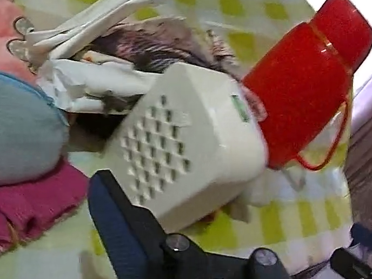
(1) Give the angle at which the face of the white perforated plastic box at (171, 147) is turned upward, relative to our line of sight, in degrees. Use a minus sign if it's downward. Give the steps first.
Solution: Normal (right, down, forward): x=-0.68, y=-0.07, z=-0.73
Result: 5
